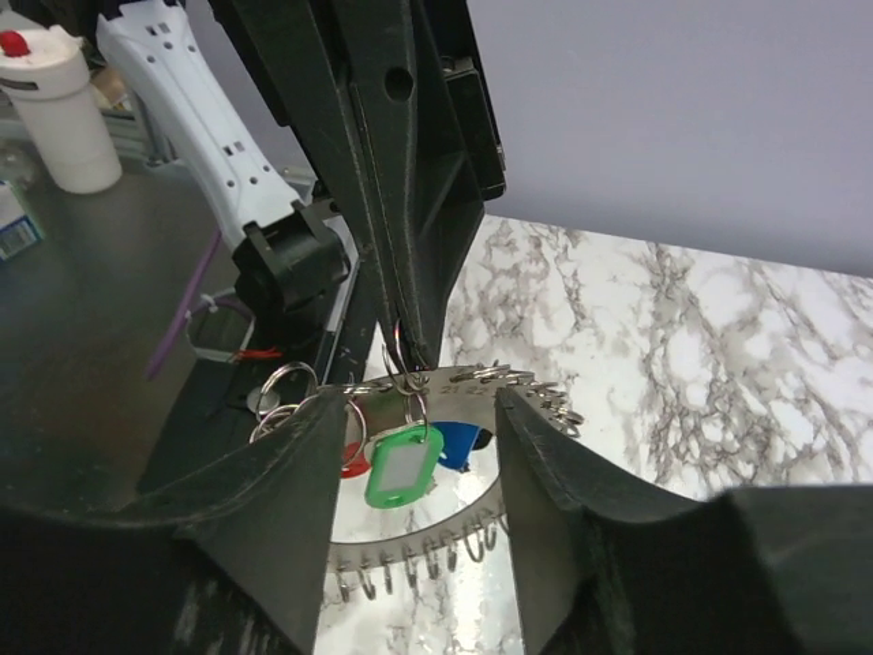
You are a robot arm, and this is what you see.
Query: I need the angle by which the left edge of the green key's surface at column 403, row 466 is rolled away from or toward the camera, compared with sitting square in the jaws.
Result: toward by 21°
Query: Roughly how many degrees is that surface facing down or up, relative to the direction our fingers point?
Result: up by 10°
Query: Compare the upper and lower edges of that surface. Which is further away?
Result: lower
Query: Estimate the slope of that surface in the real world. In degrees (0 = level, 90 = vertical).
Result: 77°
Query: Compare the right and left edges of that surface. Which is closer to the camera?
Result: left
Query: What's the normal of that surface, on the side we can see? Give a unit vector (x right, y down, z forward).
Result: x=0.36, y=0.59, z=-0.73
